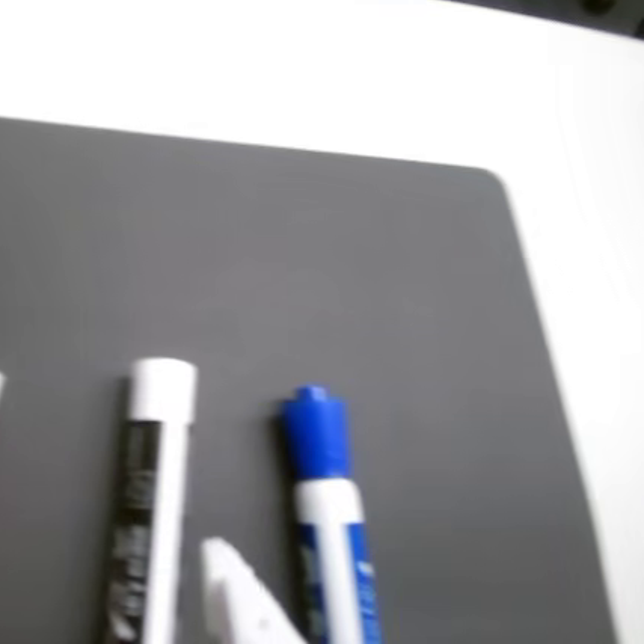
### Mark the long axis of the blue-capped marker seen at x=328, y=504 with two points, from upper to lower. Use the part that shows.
x=308, y=386 and x=351, y=643

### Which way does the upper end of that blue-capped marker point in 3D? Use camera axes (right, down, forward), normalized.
[-0.16, -0.93, 0.32]

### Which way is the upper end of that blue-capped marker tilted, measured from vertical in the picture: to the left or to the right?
To the left

